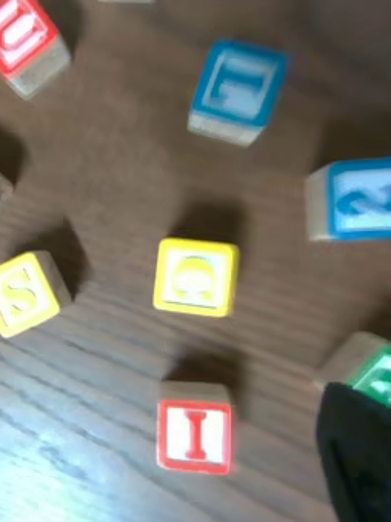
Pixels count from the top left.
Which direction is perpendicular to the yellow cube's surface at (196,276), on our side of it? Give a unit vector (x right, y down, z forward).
x=0.01, y=0.08, z=-1.00
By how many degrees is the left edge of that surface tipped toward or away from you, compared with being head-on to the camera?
1° toward me.
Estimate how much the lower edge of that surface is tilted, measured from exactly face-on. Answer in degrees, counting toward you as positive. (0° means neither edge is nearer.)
-6
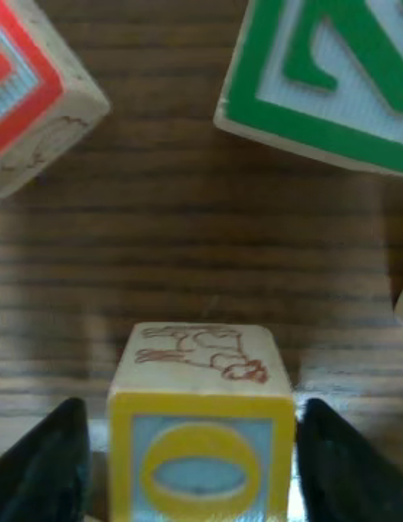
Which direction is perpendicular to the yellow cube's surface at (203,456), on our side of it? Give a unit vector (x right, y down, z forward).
x=0.01, y=0.16, z=-0.99
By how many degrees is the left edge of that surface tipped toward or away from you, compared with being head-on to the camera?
1° toward me.
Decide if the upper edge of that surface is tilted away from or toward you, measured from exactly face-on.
Toward me.
